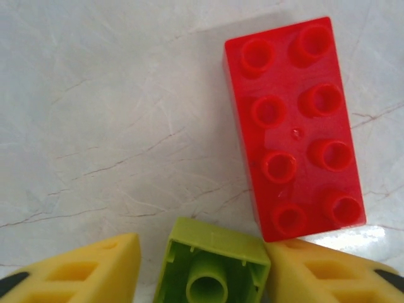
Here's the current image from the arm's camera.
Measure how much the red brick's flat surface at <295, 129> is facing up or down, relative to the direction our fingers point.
up by 21 degrees
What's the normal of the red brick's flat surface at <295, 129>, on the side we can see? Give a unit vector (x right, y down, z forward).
x=-0.03, y=0.09, z=-1.00
